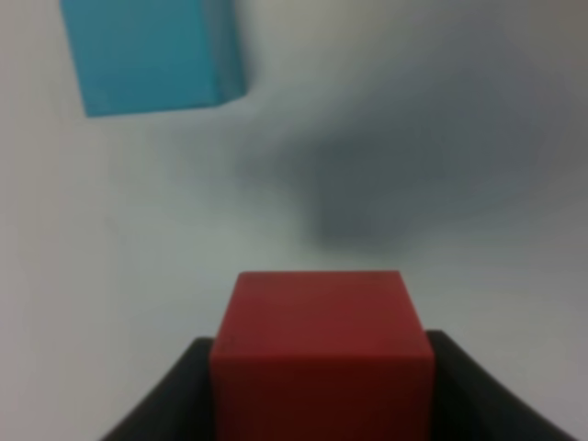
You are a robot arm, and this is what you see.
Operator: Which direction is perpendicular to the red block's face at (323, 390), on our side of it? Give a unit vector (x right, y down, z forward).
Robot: (-0.01, 0.23, -0.97)
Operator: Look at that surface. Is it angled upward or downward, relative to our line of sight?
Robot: downward
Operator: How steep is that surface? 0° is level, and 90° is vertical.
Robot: 7 degrees
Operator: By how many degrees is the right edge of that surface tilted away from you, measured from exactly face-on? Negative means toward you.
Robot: 3
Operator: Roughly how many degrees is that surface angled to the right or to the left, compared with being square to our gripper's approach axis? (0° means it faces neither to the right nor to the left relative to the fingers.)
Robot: to the left by 2 degrees
